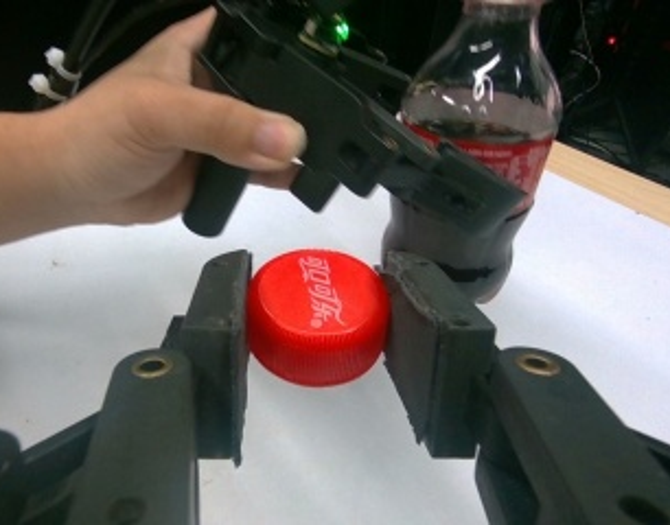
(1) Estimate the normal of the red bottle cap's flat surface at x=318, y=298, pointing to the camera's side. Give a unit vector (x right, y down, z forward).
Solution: (0.12, -0.69, -0.71)
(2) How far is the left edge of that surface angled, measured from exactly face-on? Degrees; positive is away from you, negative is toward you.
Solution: -8
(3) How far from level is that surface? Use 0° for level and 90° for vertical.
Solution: 6°
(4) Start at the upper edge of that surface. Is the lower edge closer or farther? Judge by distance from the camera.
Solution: closer
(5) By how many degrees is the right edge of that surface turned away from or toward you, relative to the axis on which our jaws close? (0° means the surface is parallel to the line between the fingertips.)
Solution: 1° away
